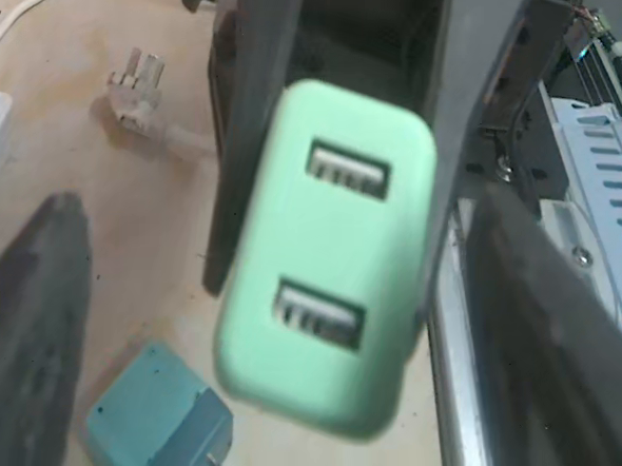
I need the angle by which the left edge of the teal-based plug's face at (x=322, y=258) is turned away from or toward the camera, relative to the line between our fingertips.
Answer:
1 degree away.
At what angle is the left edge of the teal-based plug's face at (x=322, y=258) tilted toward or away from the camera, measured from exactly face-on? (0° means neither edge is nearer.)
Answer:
3 degrees toward.
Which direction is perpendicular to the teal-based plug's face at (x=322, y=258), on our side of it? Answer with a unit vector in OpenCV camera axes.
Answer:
(0.04, -0.01, -1.00)
